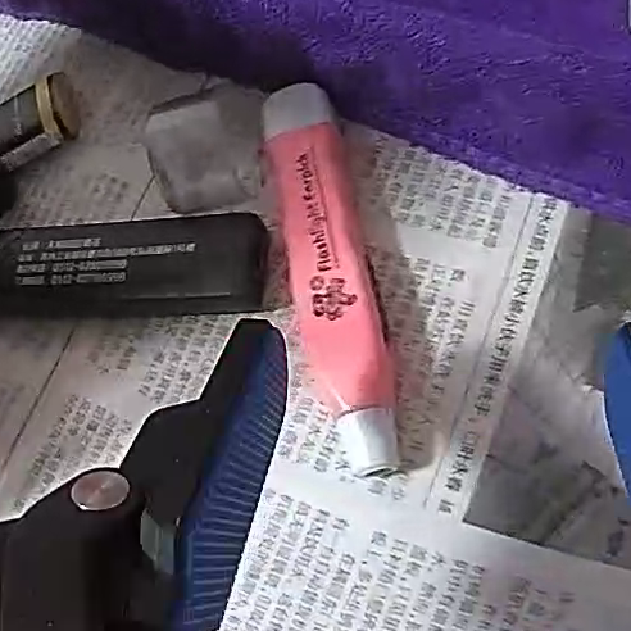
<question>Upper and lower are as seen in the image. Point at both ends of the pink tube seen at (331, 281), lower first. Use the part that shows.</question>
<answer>(374, 476) and (293, 84)</answer>
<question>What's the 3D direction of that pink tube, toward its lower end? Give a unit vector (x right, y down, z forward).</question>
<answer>x=0.18, y=0.92, z=-0.35</answer>
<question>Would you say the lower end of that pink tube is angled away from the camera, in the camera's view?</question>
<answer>no</answer>
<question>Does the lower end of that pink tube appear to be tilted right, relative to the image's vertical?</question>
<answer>yes</answer>
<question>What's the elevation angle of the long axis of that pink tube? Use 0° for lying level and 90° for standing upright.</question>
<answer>3°</answer>
